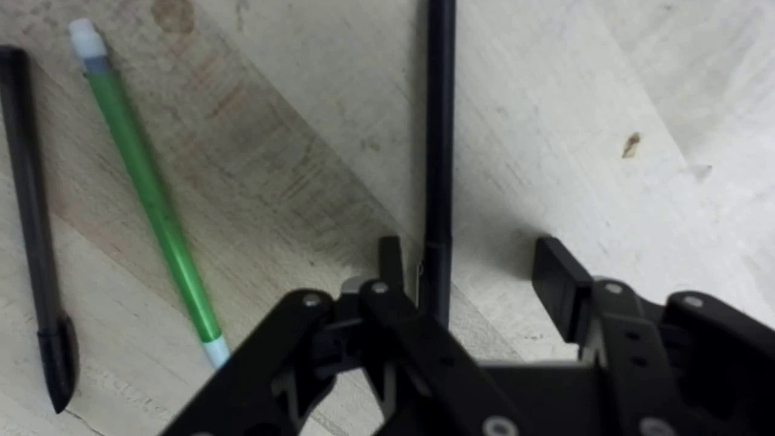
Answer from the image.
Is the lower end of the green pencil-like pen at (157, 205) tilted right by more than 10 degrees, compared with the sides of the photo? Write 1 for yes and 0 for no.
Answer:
1
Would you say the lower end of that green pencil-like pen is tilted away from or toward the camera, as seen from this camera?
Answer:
away
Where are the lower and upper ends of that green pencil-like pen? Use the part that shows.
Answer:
(223, 365) and (79, 19)
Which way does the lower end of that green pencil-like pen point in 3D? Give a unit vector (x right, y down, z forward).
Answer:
[0.17, 0.90, 0.39]
